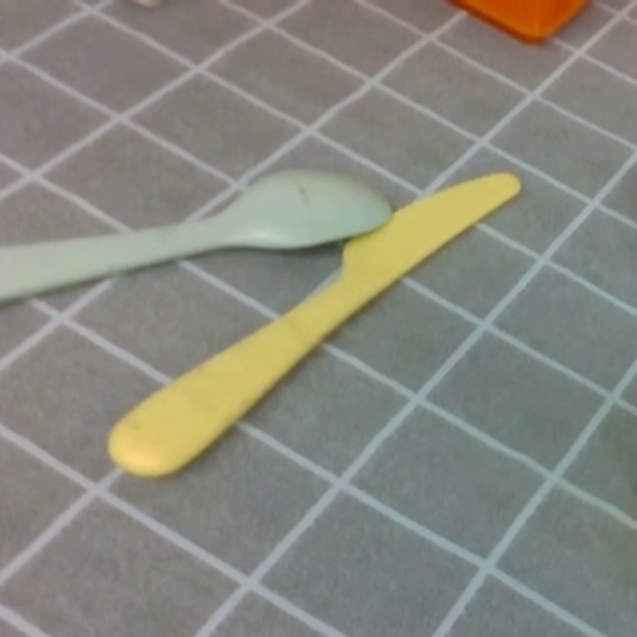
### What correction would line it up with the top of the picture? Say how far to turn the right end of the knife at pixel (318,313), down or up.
turn it 40° down

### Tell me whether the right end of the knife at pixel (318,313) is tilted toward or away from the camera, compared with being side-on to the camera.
away from the camera

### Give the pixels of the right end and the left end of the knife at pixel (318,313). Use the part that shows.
(502,160) and (125,471)

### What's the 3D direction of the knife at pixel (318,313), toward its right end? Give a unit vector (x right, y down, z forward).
x=0.62, y=-0.53, z=0.58

